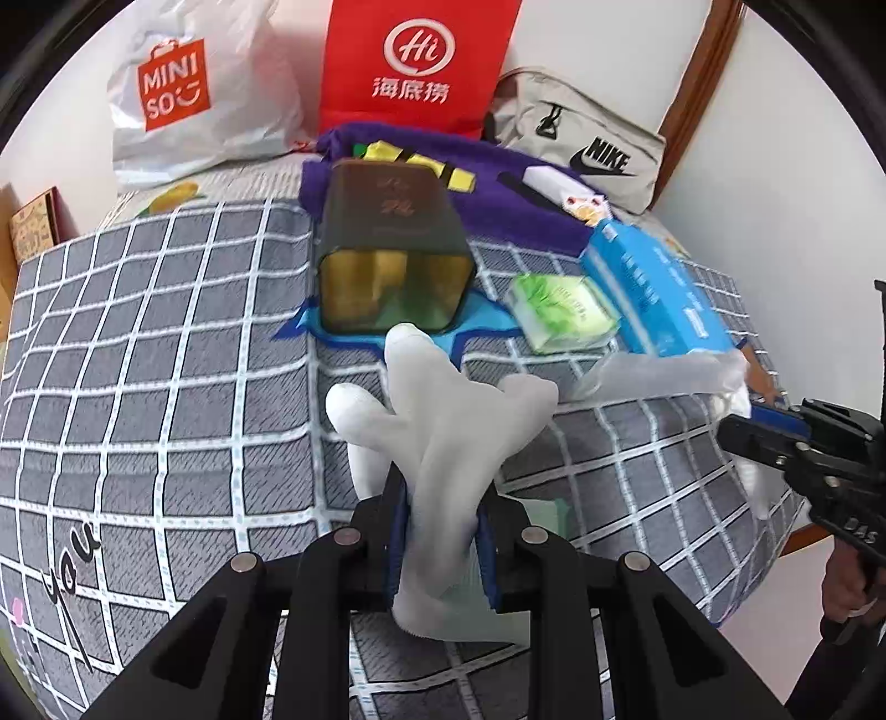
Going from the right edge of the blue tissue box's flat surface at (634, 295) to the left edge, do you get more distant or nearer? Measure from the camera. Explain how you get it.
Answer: Normal (right, down, forward): (-0.97, -0.01, -0.25)
Result: more distant
